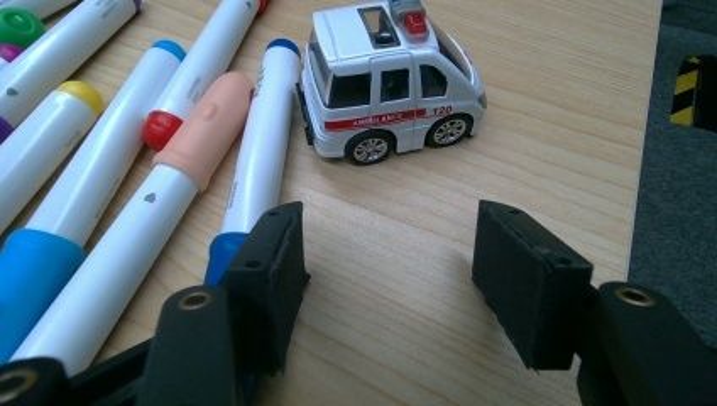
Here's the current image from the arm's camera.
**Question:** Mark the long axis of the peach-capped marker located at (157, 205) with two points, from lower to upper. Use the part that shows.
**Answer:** (44, 367) and (247, 78)

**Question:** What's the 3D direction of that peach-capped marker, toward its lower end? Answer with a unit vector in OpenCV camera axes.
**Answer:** (-0.30, 0.81, -0.51)

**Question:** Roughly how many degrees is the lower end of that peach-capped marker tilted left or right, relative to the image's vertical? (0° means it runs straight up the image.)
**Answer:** 35 deg left

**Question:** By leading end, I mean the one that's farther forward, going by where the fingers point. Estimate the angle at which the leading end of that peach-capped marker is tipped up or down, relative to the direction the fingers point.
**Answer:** 40 deg up

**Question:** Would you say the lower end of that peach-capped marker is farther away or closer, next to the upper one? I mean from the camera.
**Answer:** closer

